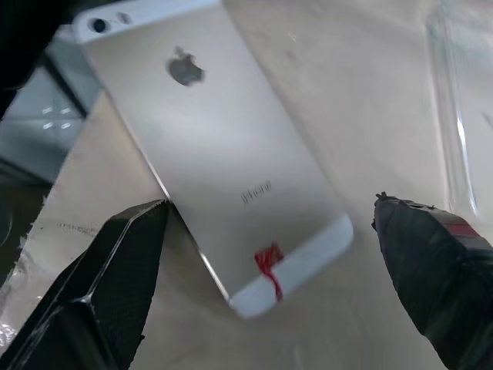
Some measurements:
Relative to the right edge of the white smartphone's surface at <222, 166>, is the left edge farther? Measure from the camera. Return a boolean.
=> False
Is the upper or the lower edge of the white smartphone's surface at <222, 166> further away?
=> The upper edge.
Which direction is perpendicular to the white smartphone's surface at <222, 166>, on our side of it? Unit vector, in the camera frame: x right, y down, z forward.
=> x=0.28, y=-0.23, z=-0.93
